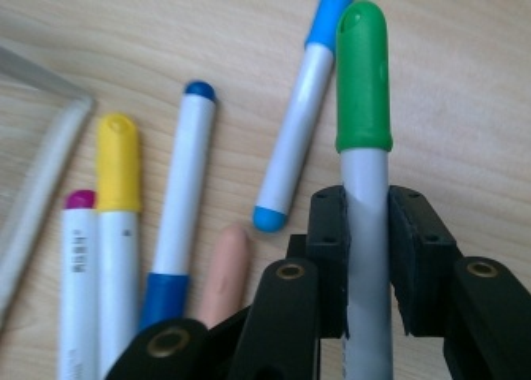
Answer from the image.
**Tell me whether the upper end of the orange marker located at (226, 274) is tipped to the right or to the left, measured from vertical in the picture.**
to the right

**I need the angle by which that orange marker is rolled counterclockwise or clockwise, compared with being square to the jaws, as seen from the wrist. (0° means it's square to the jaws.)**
clockwise by 9°

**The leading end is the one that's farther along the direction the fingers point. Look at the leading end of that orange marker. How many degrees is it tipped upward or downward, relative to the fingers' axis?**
upward by 65°

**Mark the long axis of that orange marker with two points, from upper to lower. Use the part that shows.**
(236, 224) and (216, 327)

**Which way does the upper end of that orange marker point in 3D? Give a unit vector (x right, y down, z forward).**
x=0.18, y=-0.98, z=0.09

